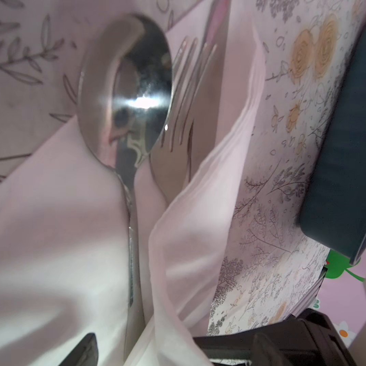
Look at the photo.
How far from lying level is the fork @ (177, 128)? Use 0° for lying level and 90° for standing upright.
0°
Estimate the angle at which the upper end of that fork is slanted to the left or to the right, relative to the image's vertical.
12° right
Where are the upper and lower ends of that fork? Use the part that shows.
(196, 37) and (162, 202)
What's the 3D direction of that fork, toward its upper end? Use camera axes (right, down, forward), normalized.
(0.24, -0.96, -0.14)
